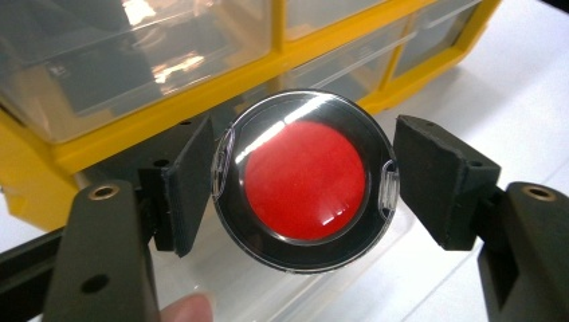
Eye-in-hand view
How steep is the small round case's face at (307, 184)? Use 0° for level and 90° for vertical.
21°
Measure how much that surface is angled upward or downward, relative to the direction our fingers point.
up by 29°
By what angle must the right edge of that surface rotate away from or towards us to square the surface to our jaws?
0°
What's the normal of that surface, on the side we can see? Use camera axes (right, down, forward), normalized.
x=0.00, y=-0.20, z=-0.98
